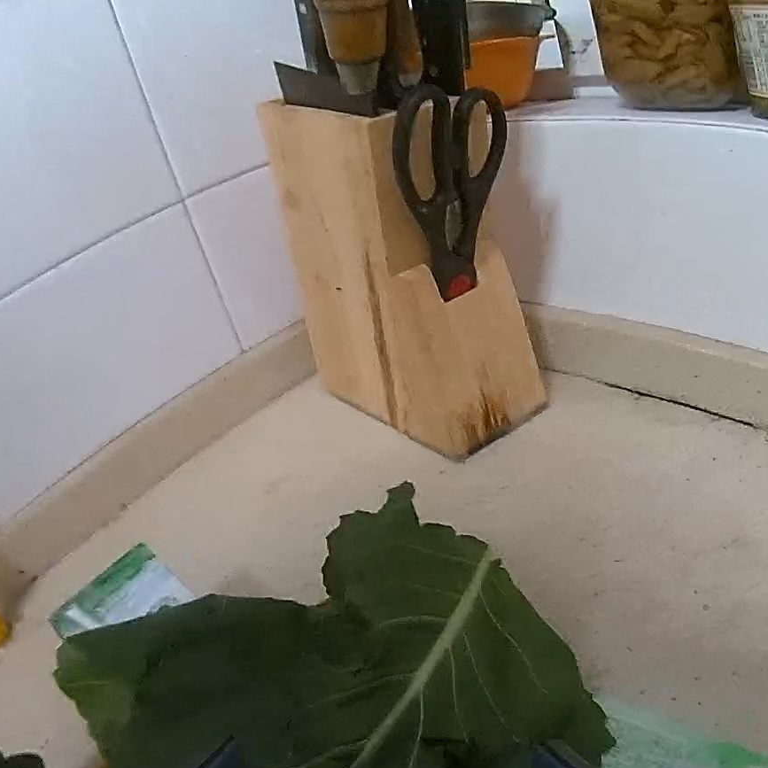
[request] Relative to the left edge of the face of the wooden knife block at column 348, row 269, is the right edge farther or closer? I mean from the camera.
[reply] closer
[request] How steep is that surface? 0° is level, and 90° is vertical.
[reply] 90°
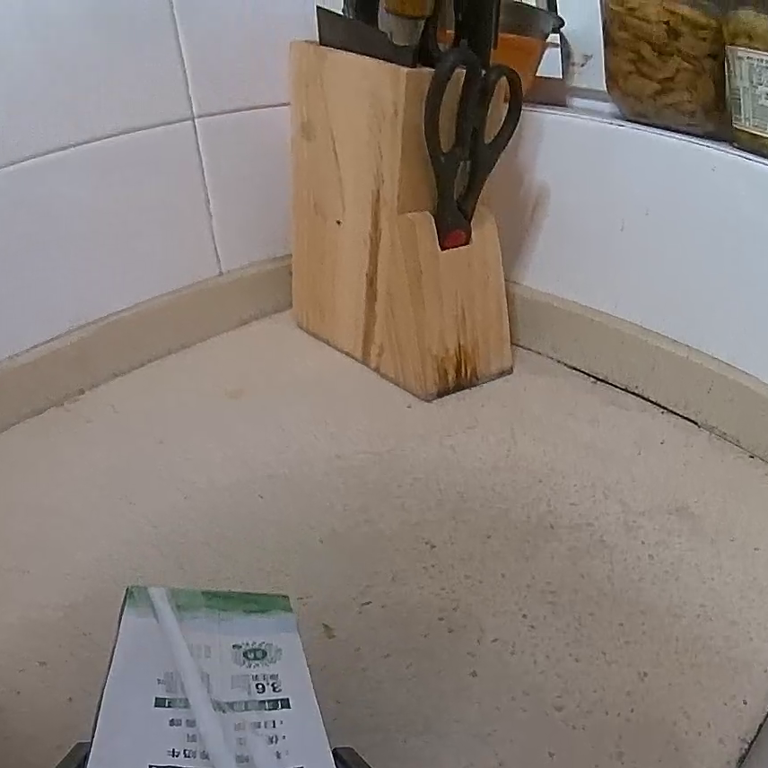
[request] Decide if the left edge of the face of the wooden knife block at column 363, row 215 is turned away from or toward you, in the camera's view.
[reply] away
